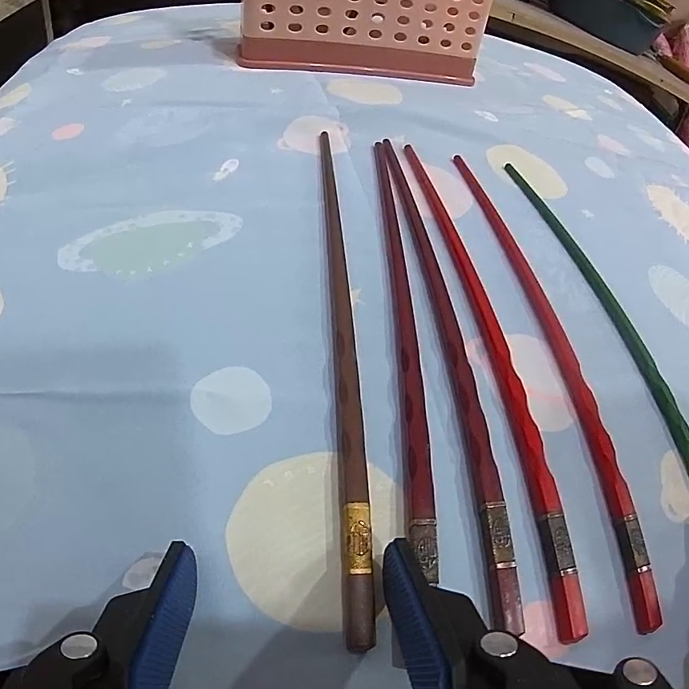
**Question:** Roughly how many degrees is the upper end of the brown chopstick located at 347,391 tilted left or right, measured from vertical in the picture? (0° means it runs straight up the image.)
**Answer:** 4° left

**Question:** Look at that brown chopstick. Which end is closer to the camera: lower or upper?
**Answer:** lower

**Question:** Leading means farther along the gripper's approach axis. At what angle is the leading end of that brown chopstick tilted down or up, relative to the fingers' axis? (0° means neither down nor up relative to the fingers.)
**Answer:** 46° up

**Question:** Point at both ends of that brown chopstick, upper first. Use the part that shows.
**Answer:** 322,132 and 359,652

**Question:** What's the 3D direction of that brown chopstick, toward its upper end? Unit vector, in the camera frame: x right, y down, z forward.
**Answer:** (-0.06, -0.79, 0.61)

